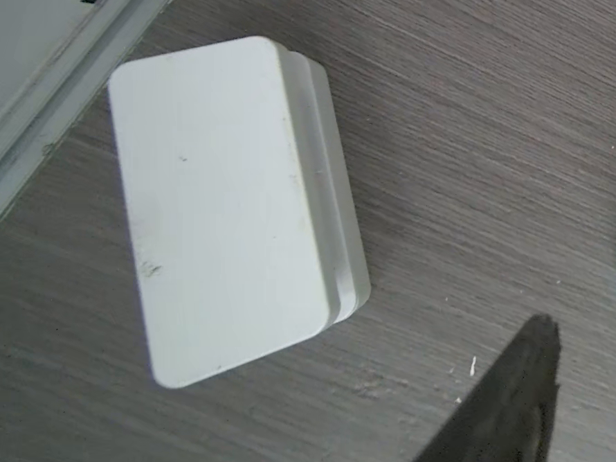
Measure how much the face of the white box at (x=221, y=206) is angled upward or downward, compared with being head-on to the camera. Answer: 1° down
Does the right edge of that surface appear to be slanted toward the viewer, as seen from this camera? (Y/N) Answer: Y
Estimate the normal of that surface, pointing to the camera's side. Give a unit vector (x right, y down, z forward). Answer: x=-0.39, y=0.07, z=-0.92
